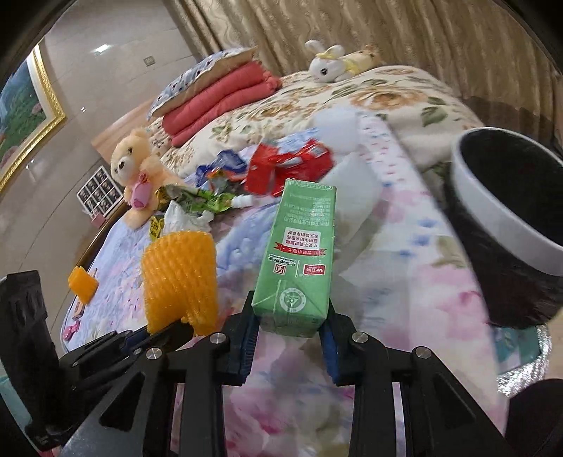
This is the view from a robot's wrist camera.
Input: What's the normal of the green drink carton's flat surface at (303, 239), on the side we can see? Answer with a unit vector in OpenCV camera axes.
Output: [-0.10, -0.63, -0.77]
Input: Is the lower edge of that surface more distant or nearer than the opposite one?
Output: Nearer
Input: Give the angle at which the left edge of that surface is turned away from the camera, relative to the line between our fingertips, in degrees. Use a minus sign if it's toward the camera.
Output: 5
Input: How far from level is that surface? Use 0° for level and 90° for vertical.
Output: 19°
